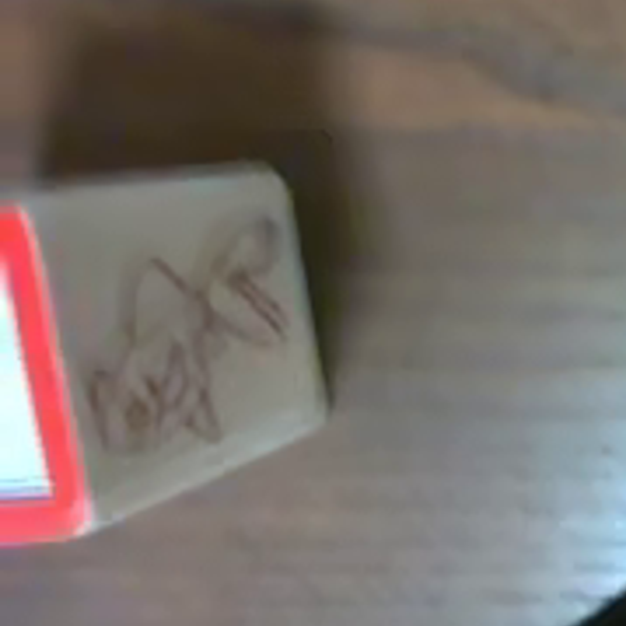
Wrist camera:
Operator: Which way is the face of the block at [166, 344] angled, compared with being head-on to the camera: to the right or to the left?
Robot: right
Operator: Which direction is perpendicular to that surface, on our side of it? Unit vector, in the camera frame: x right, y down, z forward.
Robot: x=0.80, y=-0.08, z=-0.59
